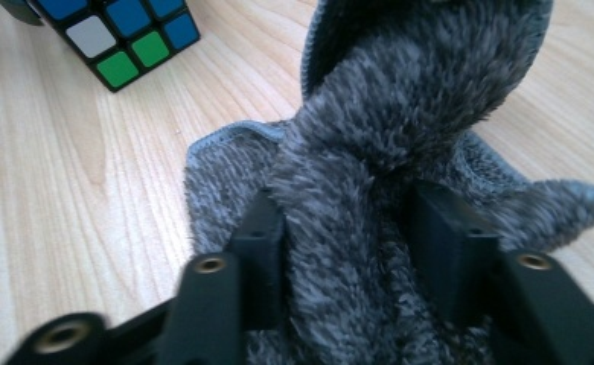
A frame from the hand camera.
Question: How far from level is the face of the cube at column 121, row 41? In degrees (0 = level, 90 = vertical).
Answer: 83°

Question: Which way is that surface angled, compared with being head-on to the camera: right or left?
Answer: right

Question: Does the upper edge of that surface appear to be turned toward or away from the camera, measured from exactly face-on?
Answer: toward the camera

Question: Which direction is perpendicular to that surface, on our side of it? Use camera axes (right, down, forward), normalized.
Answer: [0.59, 0.59, -0.55]

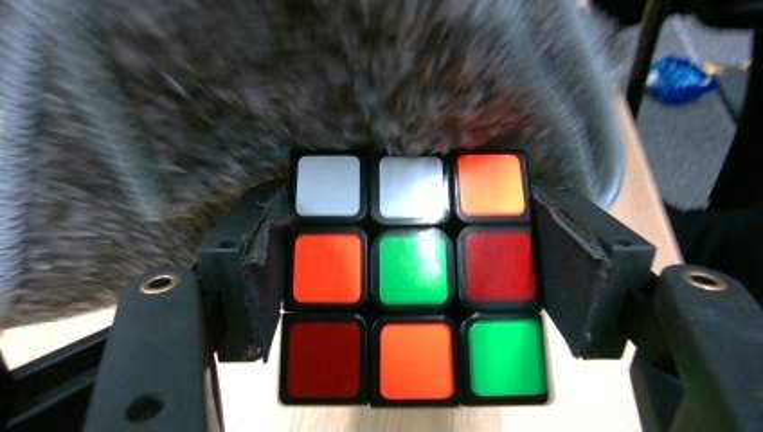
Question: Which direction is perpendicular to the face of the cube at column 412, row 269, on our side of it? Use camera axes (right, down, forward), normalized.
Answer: [-0.01, -0.22, -0.98]

